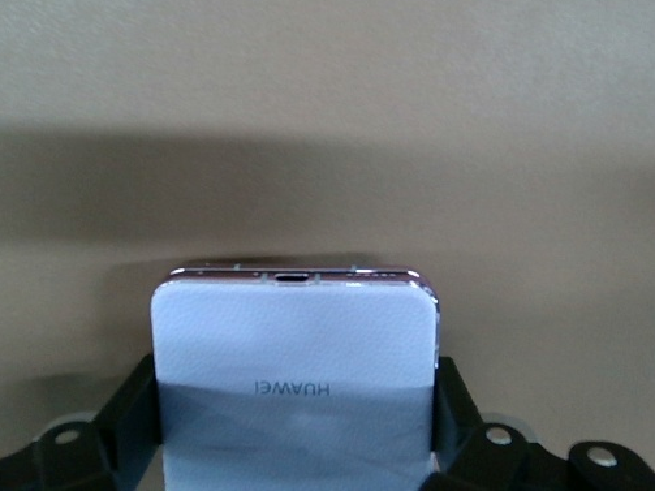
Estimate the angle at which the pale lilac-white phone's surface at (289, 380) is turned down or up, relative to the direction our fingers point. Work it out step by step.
Normal (right, down, forward): x=-0.01, y=0.27, z=-0.96
Fingers: x=0.01, y=-0.21, z=0.98
Result: Down by 4°
